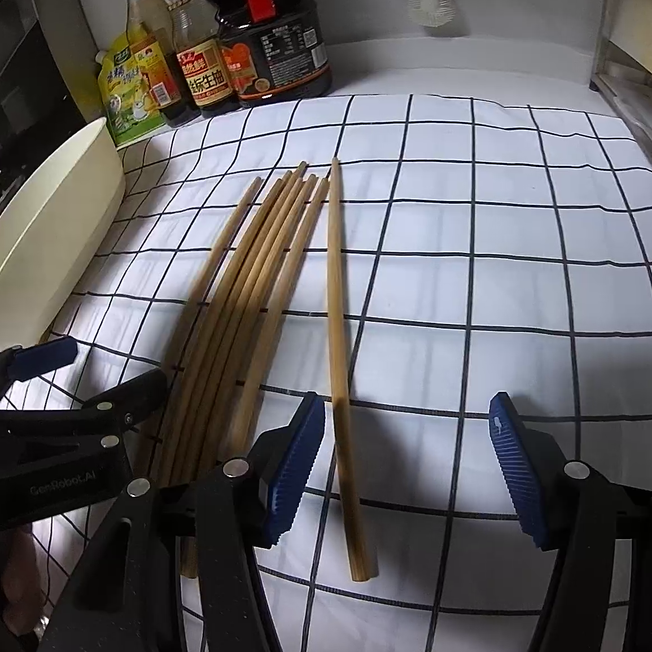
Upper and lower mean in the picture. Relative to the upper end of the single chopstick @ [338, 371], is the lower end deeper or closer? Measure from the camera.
closer

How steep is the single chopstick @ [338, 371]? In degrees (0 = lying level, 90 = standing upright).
0°

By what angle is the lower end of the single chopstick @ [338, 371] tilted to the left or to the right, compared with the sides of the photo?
3° right

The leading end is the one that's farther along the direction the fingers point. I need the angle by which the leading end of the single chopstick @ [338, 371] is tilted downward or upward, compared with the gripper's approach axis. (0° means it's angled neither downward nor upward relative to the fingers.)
45° up

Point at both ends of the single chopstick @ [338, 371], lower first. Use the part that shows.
[360, 581] and [336, 158]

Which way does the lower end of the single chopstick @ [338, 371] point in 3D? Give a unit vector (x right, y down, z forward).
x=0.02, y=0.87, z=-0.50

